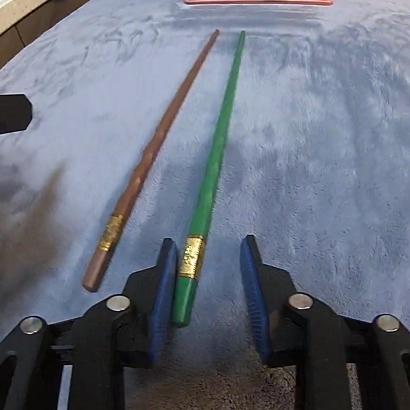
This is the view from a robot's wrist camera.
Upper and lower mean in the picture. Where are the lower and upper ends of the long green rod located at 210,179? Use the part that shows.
177,326 and 243,31
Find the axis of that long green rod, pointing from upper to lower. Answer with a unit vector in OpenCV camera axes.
(-0.19, 0.84, -0.51)
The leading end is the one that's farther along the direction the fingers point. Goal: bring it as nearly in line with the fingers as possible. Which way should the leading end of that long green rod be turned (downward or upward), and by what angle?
turn it 38° down
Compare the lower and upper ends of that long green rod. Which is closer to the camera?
lower
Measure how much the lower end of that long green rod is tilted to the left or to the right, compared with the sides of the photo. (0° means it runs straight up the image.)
13° left
